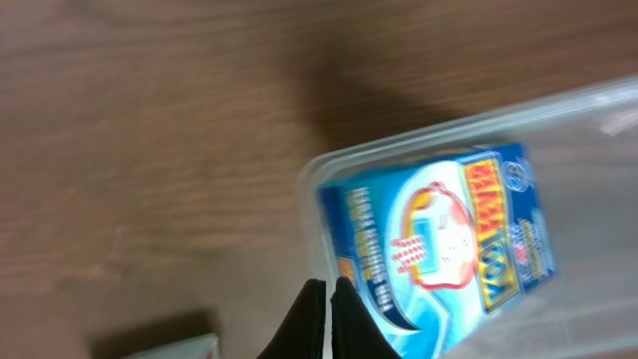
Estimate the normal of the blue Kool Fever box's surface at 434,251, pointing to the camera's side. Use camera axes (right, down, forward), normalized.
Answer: x=0.39, y=-0.16, z=-0.91
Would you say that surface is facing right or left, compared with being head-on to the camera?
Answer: right
